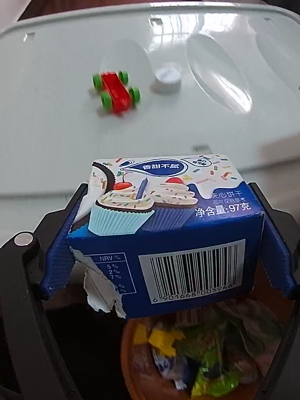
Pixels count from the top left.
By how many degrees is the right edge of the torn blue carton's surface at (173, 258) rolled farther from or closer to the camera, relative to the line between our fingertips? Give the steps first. Normal (right, down, forward): (0.04, 0.44, -0.90)
Line between the fingertips: (1.00, 0.01, -0.06)
Result: 6 degrees farther.
